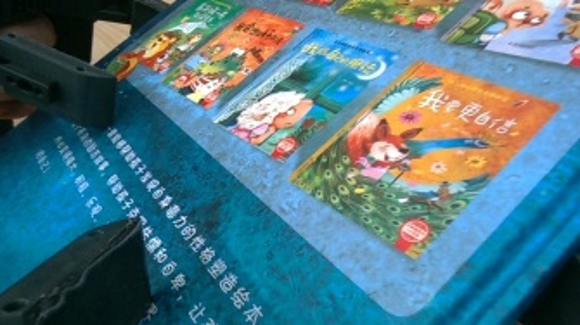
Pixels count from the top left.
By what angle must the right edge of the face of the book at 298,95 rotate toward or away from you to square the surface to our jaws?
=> Turn it away from me by 20 deg
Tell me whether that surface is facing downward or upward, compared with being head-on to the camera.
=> Up
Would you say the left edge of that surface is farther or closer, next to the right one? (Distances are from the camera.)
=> Farther
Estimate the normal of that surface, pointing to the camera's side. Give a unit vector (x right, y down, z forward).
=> x=-0.35, y=-0.63, z=-0.70
